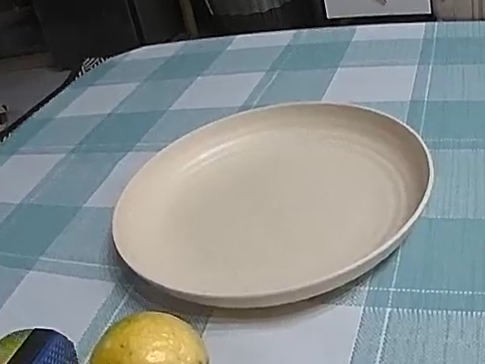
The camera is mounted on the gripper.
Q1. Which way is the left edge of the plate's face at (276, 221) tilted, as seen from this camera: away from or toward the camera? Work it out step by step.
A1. Normal (right, down, forward): [-0.24, -0.80, -0.55]
Result: Away from the camera.

